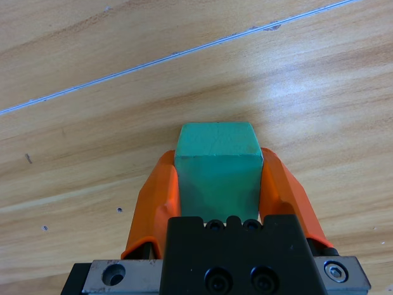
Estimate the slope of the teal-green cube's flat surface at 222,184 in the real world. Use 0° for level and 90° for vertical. 2°
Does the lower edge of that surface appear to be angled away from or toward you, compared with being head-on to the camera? away
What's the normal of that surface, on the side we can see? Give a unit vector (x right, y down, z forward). (-0.06, 0.42, -0.90)
